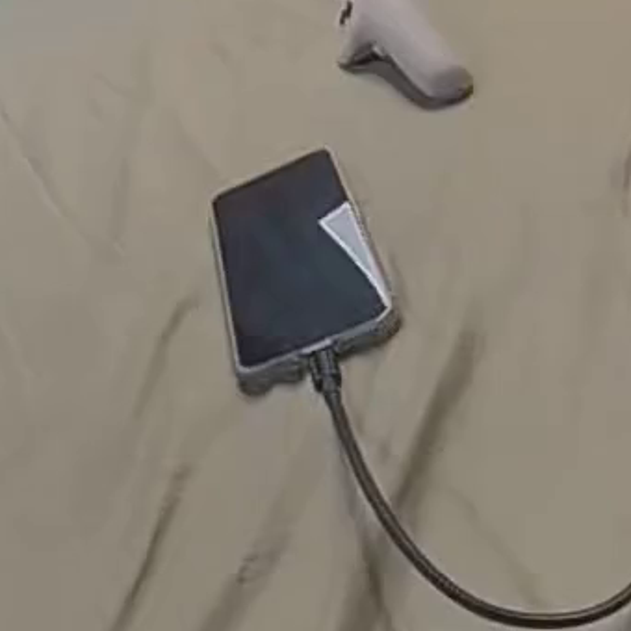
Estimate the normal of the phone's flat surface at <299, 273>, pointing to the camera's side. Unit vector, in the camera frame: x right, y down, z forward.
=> [-0.32, -0.75, -0.58]
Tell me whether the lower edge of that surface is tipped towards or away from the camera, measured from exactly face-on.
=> Towards
